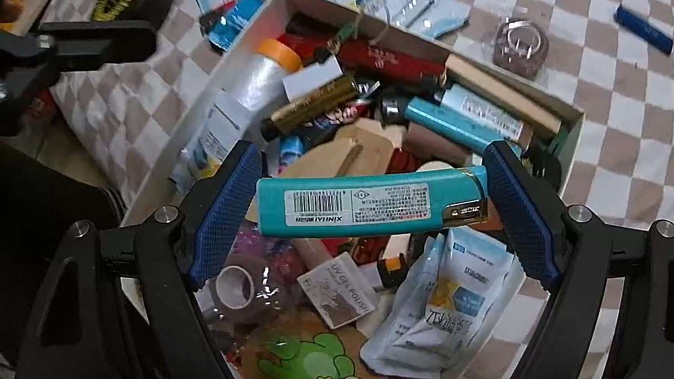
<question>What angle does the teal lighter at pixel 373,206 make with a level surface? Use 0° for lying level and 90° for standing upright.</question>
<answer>10°</answer>
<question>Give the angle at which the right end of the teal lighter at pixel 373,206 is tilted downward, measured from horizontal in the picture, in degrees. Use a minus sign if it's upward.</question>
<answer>-4</answer>
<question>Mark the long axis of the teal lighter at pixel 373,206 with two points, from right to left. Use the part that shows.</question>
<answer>488,192 and 256,209</answer>
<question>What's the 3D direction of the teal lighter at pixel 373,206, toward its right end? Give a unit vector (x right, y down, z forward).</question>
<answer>x=1.00, y=-0.05, z=-0.06</answer>
